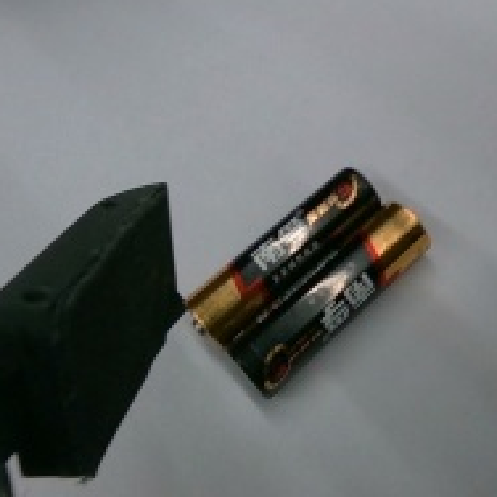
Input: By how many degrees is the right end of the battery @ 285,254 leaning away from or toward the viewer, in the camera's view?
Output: 5 deg away
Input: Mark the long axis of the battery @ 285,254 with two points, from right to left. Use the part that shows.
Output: 368,183 and 197,329
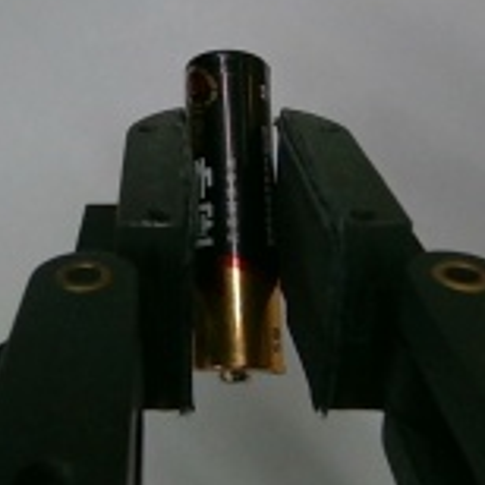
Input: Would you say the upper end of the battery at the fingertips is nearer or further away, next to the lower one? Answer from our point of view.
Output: further away
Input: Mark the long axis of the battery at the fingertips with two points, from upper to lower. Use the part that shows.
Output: 225,51 and 242,379
